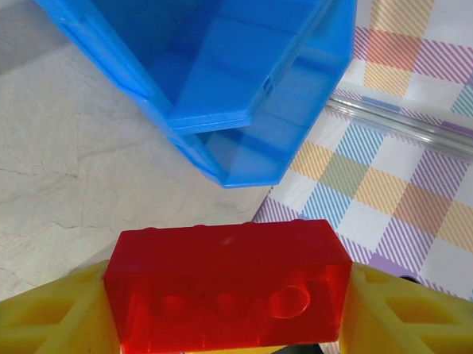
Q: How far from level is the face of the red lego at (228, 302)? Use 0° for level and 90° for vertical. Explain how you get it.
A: Normal (right, down, forward): x=0.11, y=0.33, z=-0.94
Up: x=0.80, y=0.43, z=-0.42
Result: 52°
